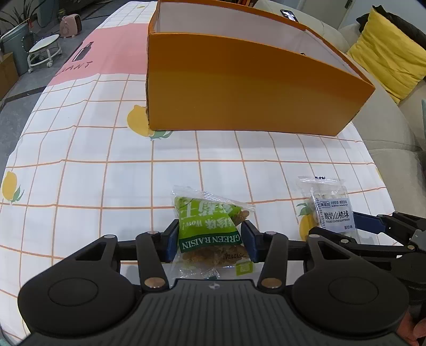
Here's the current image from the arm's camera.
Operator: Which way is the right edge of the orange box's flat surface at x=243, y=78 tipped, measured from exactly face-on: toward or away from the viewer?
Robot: Away
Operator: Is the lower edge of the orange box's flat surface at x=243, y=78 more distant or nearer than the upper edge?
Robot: More distant
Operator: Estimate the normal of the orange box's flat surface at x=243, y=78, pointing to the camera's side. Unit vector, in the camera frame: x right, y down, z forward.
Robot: (0.17, 0.86, -0.49)
